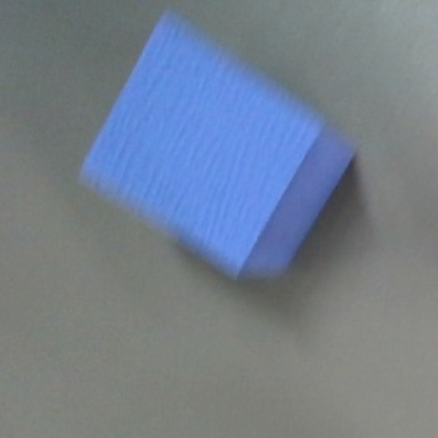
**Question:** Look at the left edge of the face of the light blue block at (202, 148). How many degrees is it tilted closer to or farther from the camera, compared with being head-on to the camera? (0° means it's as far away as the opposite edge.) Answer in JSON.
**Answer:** {"direction": "farther", "degrees": 21}

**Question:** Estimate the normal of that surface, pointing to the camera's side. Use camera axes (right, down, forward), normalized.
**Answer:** [-0.35, -0.07, -0.94]

